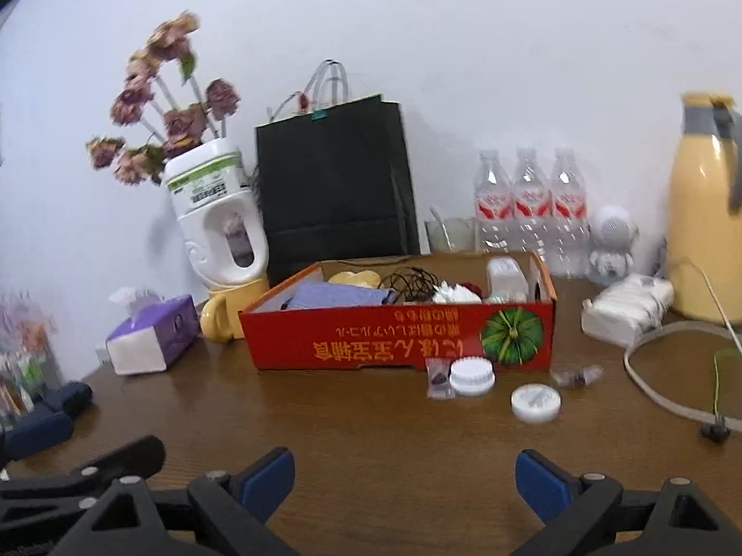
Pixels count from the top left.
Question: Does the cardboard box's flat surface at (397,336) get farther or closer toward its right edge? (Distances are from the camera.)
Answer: closer

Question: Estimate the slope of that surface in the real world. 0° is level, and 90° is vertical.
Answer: 88°

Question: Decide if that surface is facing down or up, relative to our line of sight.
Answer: down

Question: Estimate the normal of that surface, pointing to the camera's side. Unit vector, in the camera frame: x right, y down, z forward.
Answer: [-0.28, 0.32, -0.90]

